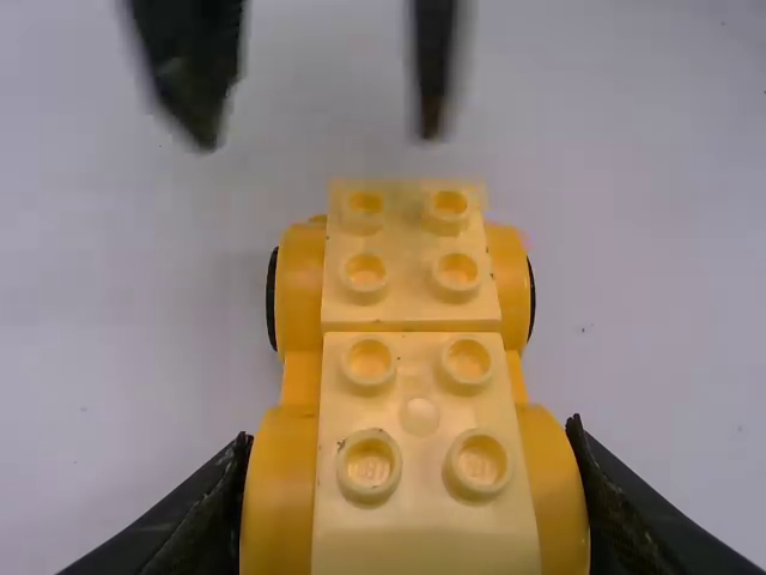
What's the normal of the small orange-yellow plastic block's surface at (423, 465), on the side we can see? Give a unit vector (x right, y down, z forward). (0.01, -0.59, -0.81)
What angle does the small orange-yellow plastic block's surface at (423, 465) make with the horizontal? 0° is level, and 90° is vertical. 1 degree
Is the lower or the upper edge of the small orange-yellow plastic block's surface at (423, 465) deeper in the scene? the upper edge
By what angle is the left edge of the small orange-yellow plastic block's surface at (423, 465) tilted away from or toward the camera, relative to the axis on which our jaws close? toward the camera by 2 degrees
